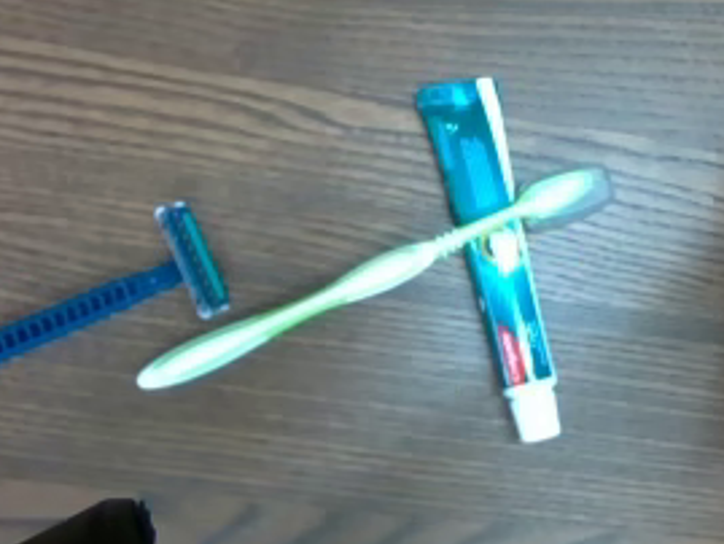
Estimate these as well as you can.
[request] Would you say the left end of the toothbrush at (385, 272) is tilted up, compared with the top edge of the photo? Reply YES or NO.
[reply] NO
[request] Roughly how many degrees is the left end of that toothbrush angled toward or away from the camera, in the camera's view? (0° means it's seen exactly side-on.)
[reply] 5° away
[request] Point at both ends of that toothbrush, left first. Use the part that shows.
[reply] (138, 384) and (605, 173)
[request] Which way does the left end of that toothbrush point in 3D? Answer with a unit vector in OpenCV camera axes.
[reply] (-0.90, 0.41, 0.10)
